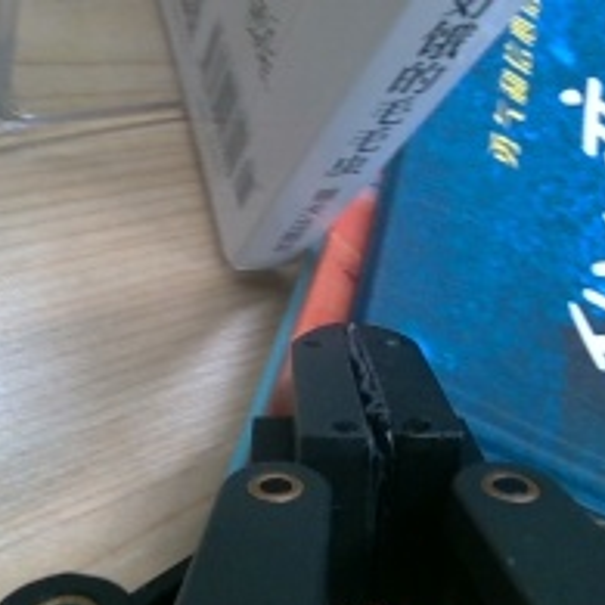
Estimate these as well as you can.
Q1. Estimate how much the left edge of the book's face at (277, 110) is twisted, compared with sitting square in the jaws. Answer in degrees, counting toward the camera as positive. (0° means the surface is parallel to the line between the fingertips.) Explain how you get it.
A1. Normal (right, down, forward): (-0.89, 0.12, -0.45)
Line between the fingertips: (1.00, 0.00, 0.03)
Result: -64

